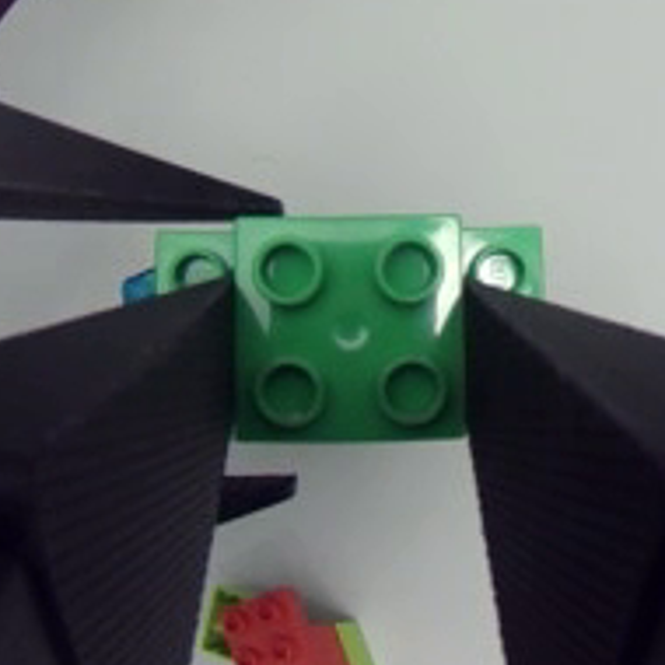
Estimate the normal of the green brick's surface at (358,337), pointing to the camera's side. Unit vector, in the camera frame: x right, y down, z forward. (-0.09, 0.17, -0.98)
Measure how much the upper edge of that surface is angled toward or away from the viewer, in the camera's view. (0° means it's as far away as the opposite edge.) Toward by 10°.
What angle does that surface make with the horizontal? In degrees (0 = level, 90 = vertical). 36°.
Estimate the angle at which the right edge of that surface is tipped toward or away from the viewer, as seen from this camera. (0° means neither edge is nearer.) Toward by 3°.
